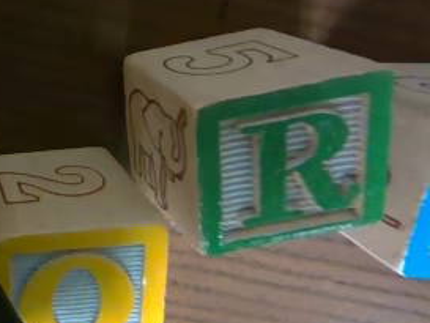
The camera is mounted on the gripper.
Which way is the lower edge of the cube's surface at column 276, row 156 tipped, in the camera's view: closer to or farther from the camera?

farther

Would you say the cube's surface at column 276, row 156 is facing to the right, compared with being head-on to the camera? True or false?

true

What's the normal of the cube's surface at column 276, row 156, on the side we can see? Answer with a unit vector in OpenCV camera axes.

[0.48, 0.40, -0.78]

